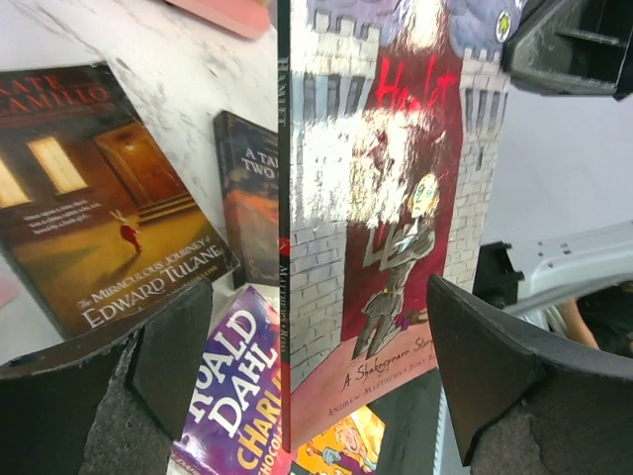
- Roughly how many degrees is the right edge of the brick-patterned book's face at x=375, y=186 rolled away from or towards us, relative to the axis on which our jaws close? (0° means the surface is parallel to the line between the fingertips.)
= Away by 37°.
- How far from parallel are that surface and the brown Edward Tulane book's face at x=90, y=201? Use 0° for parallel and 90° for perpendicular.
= 41°.
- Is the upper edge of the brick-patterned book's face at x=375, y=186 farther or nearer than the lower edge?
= Nearer.
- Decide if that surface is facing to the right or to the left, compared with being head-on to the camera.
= Right.
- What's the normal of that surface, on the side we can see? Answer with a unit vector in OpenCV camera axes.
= x=0.59, y=0.28, z=-0.76
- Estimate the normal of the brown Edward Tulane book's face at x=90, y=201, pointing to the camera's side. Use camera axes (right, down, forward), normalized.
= x=0.64, y=-0.40, z=-0.65
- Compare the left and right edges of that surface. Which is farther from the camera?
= Right.
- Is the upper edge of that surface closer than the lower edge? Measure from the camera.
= No.
